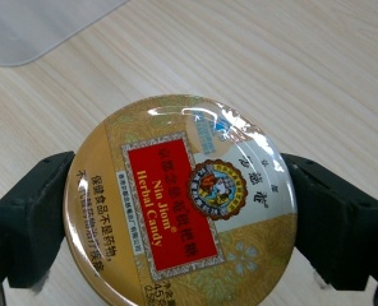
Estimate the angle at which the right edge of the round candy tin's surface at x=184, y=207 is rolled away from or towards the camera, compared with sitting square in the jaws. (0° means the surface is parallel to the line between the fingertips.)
away from the camera by 1 degree
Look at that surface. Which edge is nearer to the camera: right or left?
the left edge
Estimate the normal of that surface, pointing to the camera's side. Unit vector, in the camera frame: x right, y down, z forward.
[0.17, -0.28, -0.94]
